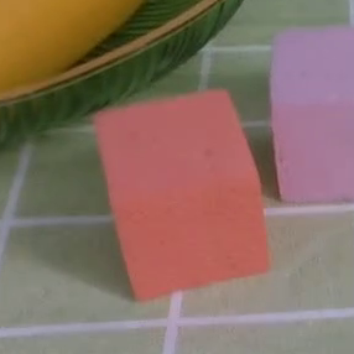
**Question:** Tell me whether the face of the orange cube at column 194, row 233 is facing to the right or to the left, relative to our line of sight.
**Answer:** right

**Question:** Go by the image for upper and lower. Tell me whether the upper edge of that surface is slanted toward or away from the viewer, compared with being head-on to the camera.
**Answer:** toward

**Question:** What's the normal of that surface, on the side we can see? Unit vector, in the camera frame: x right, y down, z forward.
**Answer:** (0.13, 0.62, -0.77)

